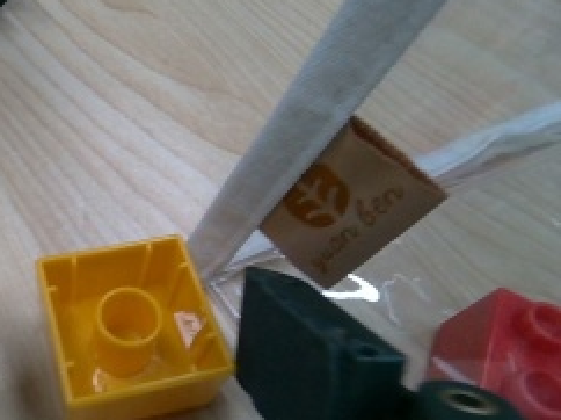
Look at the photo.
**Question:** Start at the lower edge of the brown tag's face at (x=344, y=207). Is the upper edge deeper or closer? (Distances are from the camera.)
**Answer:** closer

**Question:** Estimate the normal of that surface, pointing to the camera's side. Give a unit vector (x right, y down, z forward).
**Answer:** (-0.50, 0.47, -0.73)

